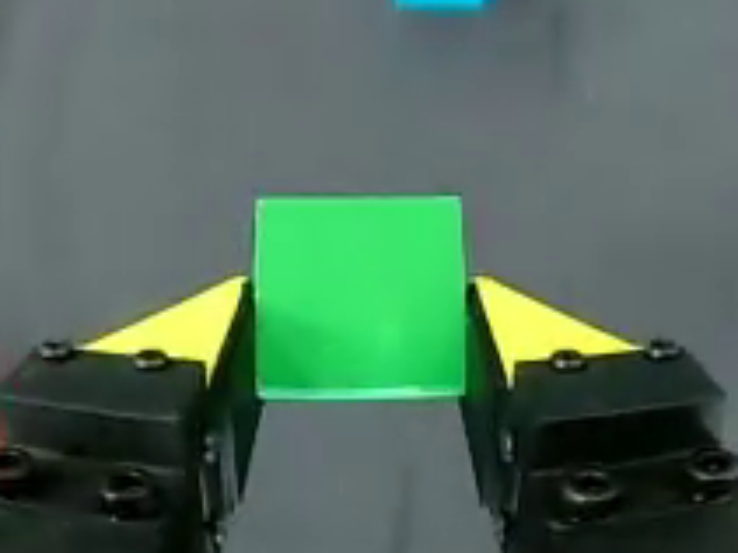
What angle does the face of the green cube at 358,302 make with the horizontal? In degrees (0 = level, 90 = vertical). 6 degrees
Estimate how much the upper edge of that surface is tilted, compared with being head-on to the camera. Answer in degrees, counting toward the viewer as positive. -9
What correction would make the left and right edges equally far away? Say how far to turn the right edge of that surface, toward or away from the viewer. turn it 2 degrees away from the viewer
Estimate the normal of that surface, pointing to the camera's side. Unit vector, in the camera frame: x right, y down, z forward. (-0.01, -0.20, -0.98)
